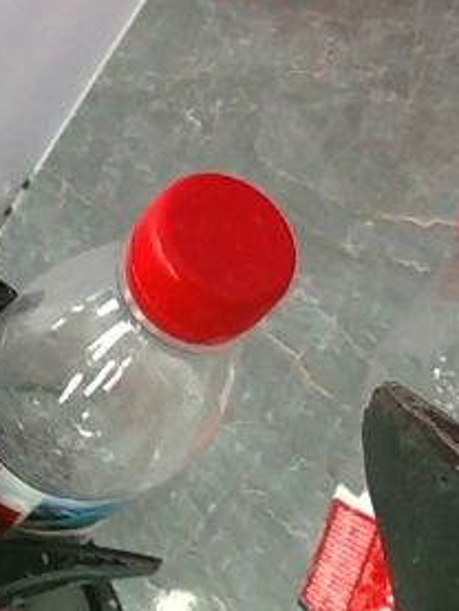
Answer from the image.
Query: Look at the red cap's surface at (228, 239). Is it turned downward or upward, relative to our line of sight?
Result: Upward
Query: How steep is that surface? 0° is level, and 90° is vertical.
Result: 64 degrees
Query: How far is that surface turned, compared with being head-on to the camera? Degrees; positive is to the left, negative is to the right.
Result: -24
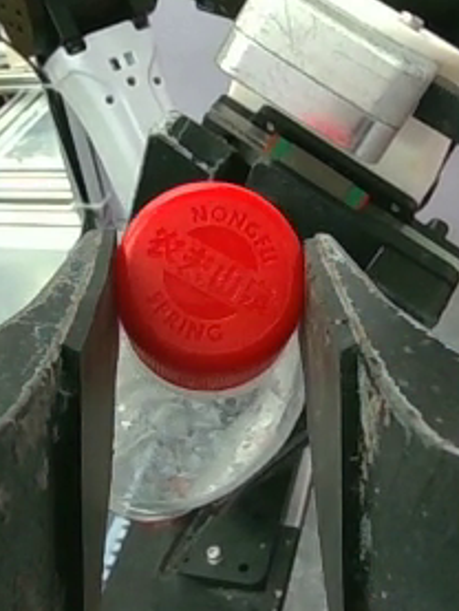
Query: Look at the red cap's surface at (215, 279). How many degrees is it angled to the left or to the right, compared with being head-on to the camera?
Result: To the right by 4 degrees
